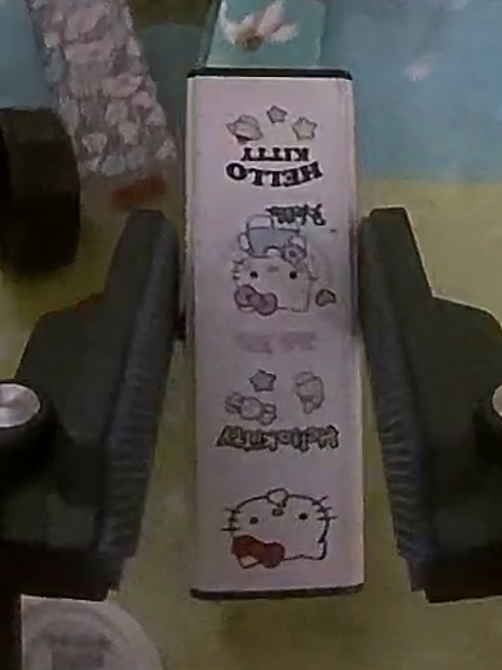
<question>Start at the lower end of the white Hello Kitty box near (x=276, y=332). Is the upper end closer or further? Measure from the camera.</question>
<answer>further</answer>
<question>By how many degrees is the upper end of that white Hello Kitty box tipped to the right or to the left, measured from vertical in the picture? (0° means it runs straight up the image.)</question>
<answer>3° left</answer>
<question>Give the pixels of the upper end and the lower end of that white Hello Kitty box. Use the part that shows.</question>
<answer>(x=262, y=64) and (x=291, y=597)</answer>
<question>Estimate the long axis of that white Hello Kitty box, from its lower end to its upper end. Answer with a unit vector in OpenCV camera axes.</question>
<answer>[-0.04, -0.99, 0.13]</answer>
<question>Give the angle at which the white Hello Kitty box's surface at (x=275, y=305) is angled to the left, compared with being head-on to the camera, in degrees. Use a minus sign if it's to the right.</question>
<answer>-2</answer>
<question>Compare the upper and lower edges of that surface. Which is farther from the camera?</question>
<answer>upper</answer>
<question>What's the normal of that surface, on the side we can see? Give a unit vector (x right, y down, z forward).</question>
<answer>[0.01, -0.12, -0.99]</answer>
